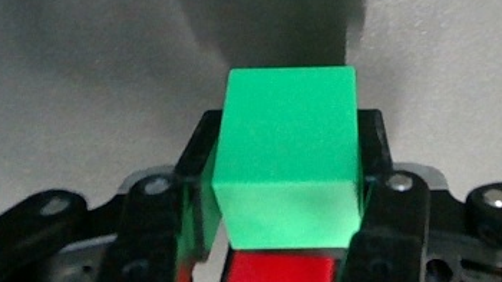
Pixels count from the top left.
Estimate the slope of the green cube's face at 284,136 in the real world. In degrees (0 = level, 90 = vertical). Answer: 88 deg.
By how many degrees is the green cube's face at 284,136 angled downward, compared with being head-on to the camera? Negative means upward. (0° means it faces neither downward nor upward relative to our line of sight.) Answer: -33
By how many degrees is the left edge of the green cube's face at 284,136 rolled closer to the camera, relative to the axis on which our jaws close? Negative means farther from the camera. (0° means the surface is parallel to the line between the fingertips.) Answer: -2
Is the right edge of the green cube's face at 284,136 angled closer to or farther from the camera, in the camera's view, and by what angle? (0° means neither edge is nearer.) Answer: 7 deg closer to the camera.
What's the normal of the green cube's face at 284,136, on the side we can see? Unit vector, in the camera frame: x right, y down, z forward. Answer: (-0.15, -0.54, -0.83)
